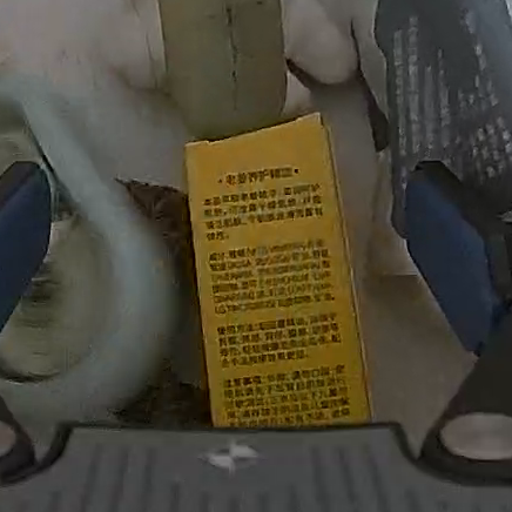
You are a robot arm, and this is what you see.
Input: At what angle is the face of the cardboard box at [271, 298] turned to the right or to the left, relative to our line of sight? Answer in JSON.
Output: {"direction": "left", "degrees": 3}
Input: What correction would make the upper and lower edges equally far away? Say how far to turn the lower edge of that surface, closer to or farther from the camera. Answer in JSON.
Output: {"turn": "farther", "degrees": 3}
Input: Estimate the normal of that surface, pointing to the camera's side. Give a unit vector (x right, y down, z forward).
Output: [-0.07, -0.10, -0.99]
